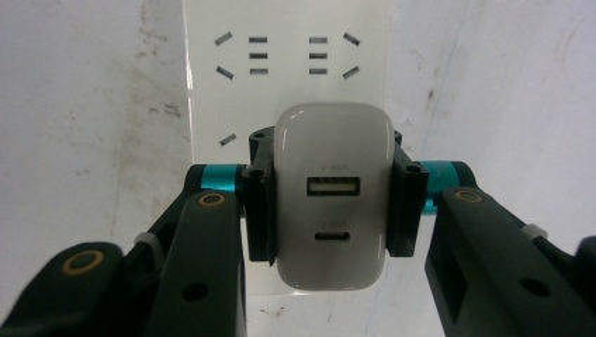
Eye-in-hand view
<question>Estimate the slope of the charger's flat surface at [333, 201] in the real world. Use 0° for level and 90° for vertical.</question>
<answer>5°.</answer>
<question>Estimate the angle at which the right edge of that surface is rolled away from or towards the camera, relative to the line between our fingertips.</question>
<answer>1° towards.</answer>
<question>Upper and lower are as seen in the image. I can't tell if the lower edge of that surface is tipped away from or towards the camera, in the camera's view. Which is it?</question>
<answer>Away.</answer>
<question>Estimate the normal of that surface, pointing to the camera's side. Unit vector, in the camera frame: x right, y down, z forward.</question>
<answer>[-0.02, 0.21, -0.98]</answer>
